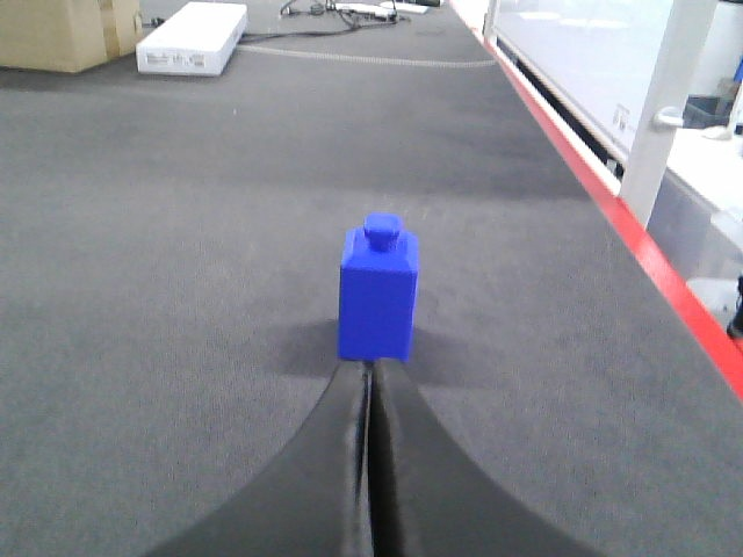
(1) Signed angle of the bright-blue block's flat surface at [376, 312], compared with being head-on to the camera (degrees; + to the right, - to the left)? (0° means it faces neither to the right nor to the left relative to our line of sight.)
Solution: -4
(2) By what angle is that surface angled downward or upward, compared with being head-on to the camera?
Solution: 35° down.
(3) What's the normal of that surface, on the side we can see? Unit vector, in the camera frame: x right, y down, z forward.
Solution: (-0.07, 0.52, -0.85)
